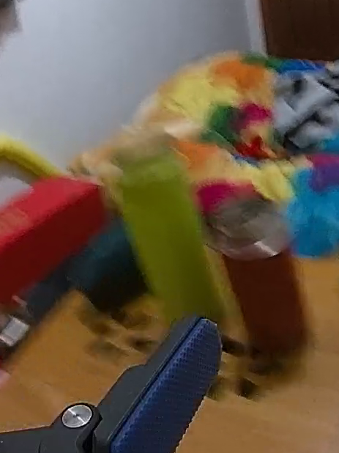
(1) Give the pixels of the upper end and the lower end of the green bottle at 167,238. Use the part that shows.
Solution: 137,141 and 205,332
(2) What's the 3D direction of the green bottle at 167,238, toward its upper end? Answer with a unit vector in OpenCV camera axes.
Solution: x=-0.30, y=-0.86, z=-0.41
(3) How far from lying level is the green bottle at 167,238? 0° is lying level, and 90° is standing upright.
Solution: 87 degrees
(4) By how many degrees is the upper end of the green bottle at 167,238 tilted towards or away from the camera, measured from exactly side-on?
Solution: 27 degrees towards
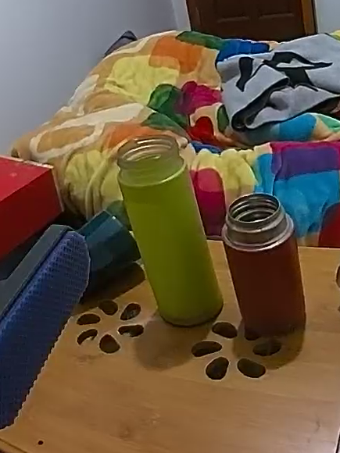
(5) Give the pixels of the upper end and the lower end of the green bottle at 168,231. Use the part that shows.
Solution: 144,136 and 196,324
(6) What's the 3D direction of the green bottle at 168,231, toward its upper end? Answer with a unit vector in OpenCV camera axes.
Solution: x=-0.22, y=-0.84, z=-0.50
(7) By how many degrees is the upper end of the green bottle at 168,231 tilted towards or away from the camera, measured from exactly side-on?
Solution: 32 degrees towards
